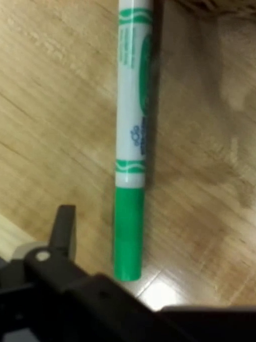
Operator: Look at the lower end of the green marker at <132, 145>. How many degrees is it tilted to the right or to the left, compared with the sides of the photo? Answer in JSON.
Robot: {"direction": "left", "degrees": 2}
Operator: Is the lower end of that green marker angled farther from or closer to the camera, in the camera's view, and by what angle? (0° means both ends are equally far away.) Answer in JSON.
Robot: {"direction": "farther", "degrees": 8}
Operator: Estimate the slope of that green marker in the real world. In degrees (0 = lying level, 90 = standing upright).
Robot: 1°
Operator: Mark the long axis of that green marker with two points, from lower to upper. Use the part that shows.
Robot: <127, 281> and <137, 0>
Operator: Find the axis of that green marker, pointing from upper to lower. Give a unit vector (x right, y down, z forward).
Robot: [-0.03, 0.98, 0.18]
